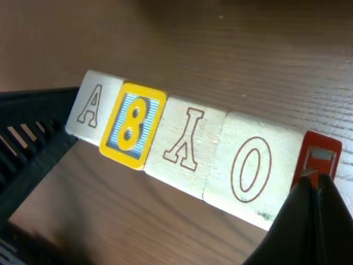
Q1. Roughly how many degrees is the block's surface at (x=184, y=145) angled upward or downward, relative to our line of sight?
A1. 12 deg up

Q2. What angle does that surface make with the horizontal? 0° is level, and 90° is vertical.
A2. 28 deg

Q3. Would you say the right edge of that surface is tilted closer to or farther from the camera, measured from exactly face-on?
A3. closer

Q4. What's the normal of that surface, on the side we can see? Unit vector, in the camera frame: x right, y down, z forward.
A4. x=-0.69, y=-0.18, z=-0.70

